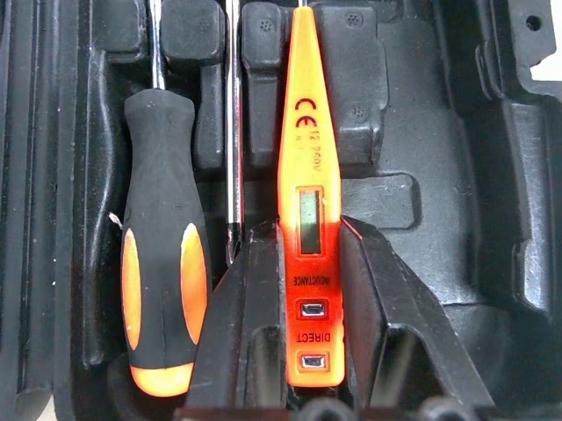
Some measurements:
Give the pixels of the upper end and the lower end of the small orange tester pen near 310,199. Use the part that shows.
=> 300,6 and 318,387
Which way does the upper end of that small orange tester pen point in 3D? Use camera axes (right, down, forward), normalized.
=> x=-0.04, y=-1.00, z=0.09
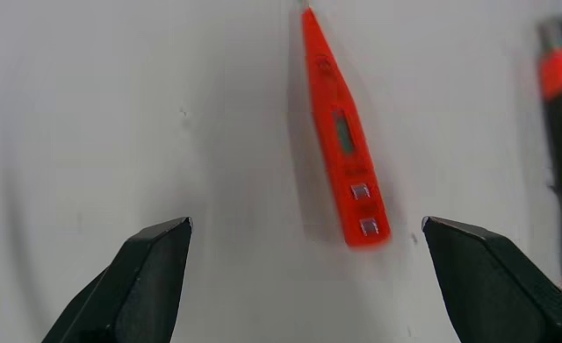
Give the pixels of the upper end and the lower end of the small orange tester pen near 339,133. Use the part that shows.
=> 306,7 and 369,246
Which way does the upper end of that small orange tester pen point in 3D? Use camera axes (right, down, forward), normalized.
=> x=-0.21, y=-0.94, z=0.28
